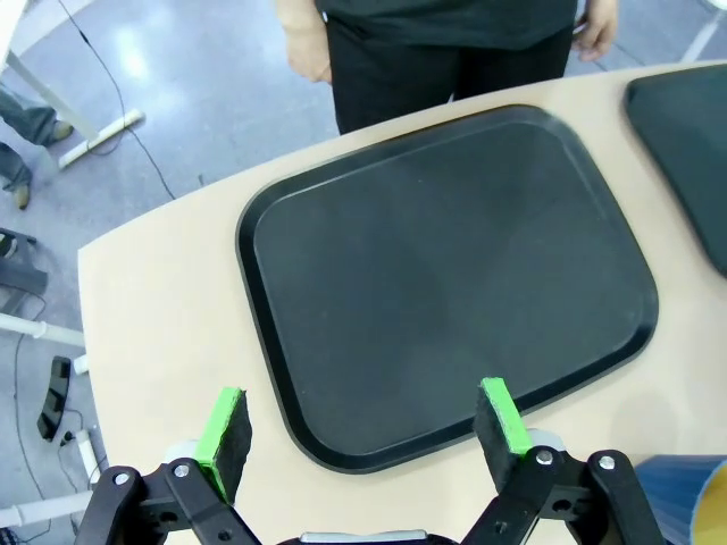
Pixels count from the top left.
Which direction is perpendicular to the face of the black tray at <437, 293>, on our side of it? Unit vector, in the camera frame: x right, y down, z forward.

(-0.08, -0.28, -0.96)

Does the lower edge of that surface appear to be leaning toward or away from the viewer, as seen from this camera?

toward

